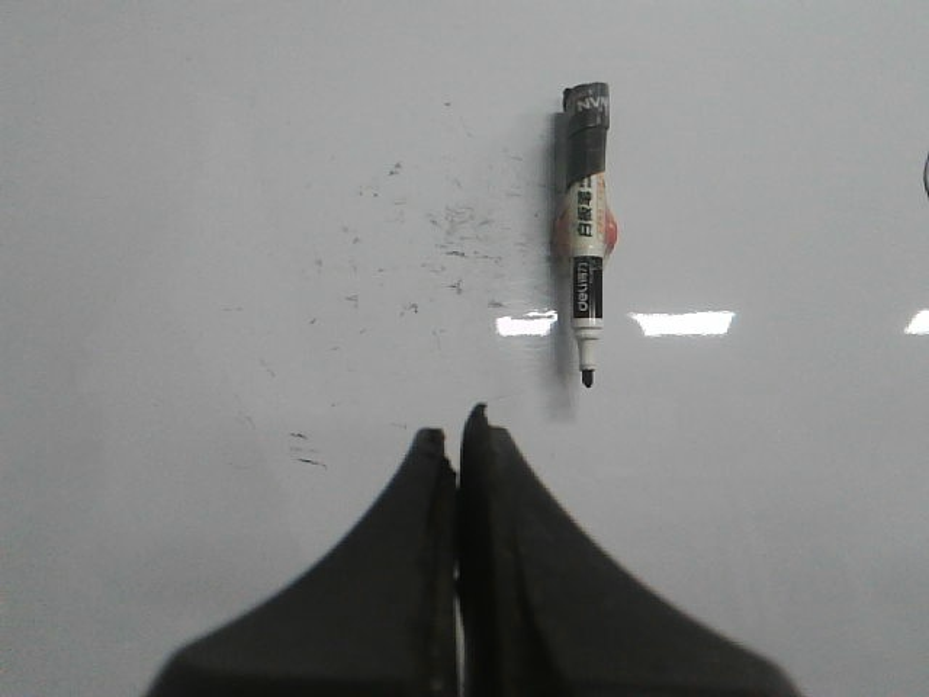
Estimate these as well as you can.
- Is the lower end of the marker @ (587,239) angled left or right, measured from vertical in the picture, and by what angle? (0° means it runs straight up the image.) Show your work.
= Ends: lower (589,387); upper (586,84)
Result: 1 deg right
